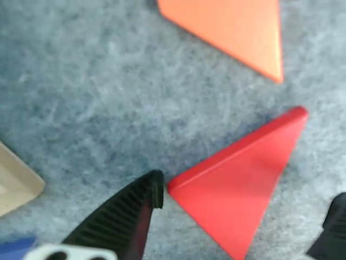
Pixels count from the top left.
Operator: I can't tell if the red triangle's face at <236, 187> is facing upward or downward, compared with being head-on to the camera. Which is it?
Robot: down
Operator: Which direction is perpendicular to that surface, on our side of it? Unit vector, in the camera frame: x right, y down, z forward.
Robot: (0.02, 0.50, -0.87)
